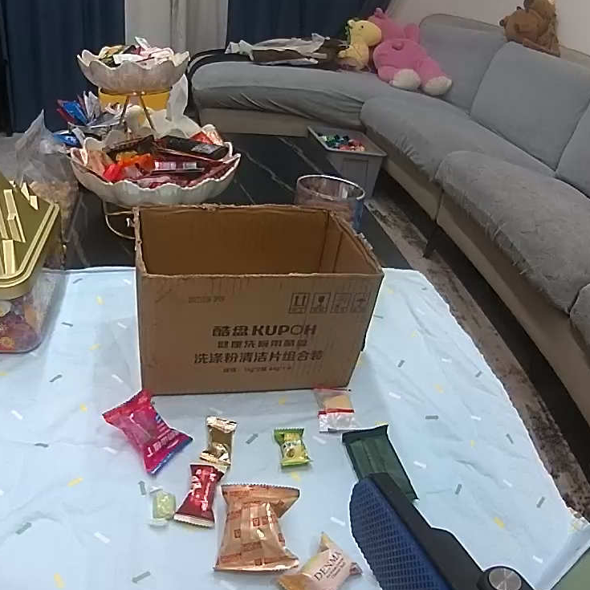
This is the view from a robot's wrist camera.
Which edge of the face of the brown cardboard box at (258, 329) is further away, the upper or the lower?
lower
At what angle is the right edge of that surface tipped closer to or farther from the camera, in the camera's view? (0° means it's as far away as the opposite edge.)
15° farther
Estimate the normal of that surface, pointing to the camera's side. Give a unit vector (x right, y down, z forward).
(0.26, 0.58, -0.77)
